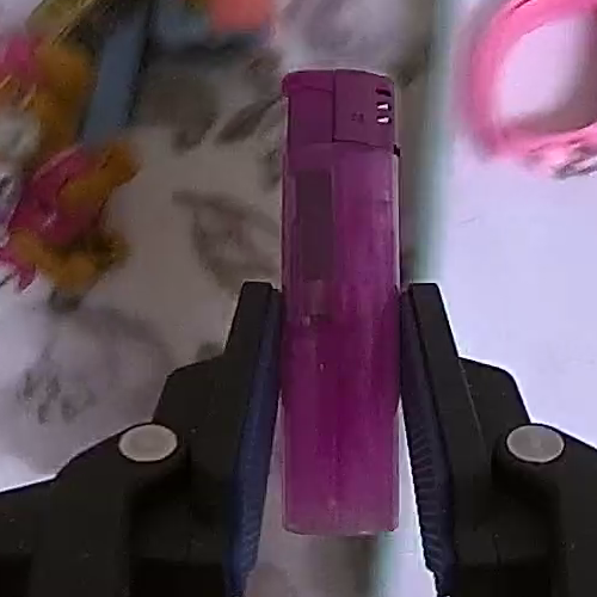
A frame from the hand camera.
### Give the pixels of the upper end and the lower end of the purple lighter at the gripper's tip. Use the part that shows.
x=338, y=69 and x=343, y=536

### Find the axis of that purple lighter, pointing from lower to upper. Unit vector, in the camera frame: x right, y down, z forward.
[0.00, -1.00, 0.09]

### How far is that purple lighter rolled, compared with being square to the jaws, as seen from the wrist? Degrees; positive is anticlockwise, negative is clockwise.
1

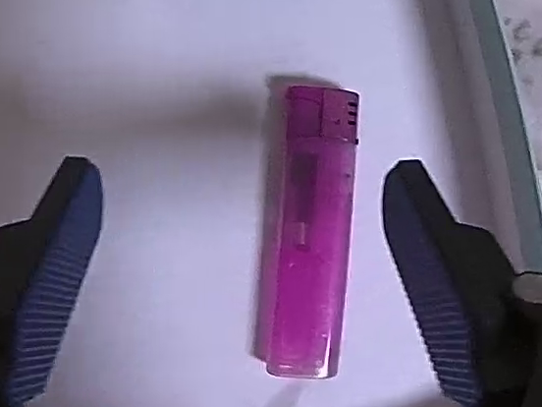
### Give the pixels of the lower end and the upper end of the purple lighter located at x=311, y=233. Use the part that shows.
x=288, y=377 and x=330, y=87

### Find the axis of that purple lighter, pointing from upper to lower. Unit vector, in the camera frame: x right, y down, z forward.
[-0.14, 0.99, 0.03]

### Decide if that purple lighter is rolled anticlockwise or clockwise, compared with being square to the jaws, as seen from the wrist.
clockwise

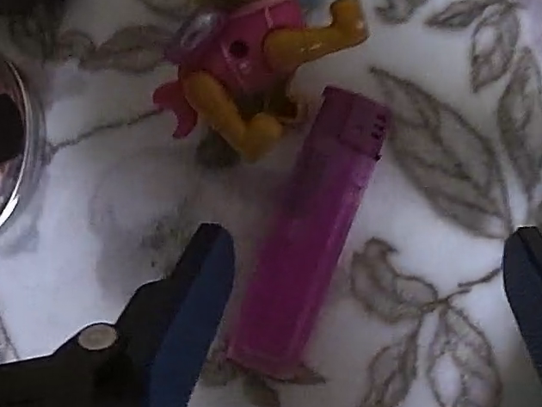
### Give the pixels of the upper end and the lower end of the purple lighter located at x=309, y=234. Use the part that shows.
x=361, y=96 and x=257, y=371

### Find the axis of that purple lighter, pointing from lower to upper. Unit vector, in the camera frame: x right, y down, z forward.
[0.36, -0.93, -0.04]

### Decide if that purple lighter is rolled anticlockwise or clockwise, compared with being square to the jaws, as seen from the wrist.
clockwise

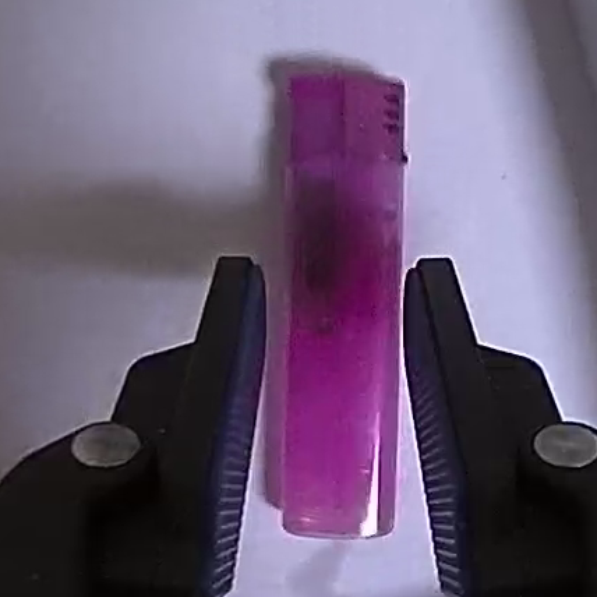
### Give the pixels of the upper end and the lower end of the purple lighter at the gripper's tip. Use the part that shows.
x=350, y=70 and x=330, y=537

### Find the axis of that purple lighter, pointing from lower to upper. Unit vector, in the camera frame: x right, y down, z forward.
[0.04, -1.00, -0.06]

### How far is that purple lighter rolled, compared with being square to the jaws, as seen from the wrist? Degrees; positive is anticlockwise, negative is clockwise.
-3

